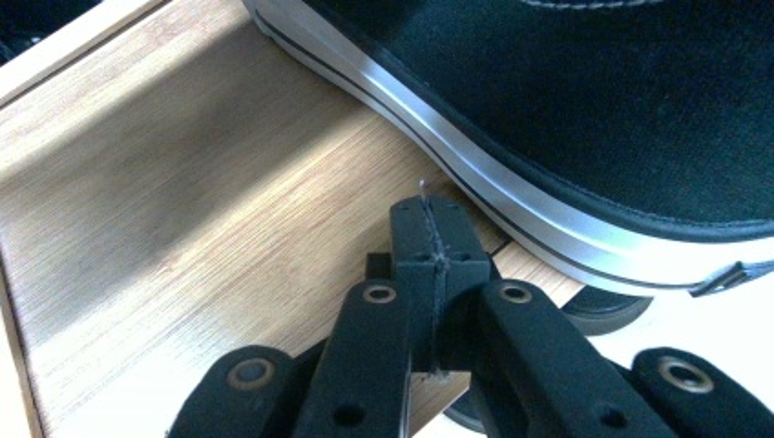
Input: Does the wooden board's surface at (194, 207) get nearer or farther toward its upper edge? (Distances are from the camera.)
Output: farther
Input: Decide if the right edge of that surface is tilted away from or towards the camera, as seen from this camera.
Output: towards
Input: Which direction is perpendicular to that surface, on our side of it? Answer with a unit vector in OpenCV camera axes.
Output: (-0.18, -0.39, -0.90)
